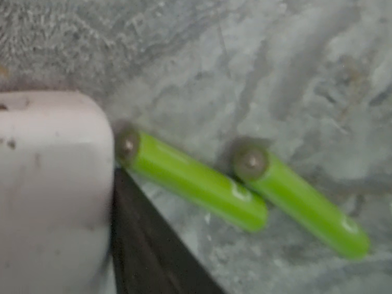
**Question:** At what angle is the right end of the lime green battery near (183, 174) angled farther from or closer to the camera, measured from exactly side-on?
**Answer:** farther from the camera by 38 deg

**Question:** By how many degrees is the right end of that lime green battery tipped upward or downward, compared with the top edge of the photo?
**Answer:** downward by 29 deg

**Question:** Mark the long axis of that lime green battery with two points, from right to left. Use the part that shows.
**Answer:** (266, 219) and (116, 138)

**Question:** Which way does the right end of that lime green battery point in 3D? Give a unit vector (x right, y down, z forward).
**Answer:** [0.72, 0.34, 0.61]

